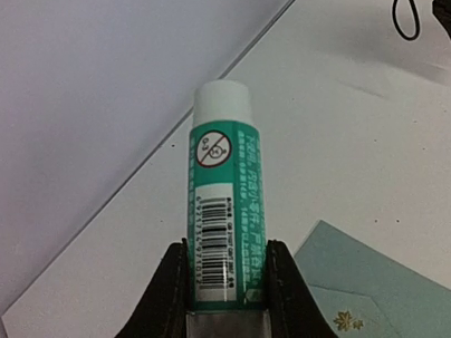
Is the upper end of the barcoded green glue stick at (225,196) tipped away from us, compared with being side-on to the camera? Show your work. Ends: upper (223,80); lower (228,311)
Axis, lower to upper (right, down, forward): [-0.02, -0.94, 0.35]
Result: Yep
